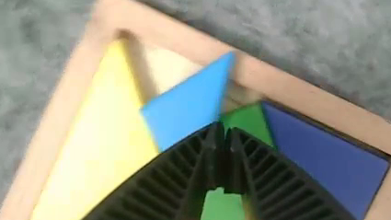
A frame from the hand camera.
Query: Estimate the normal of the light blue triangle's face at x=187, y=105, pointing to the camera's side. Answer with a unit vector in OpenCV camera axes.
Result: [-0.20, 0.11, -0.97]
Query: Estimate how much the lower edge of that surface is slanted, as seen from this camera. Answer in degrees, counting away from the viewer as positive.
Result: 6
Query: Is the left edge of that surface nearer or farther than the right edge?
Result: farther
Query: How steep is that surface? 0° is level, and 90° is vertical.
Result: 8°
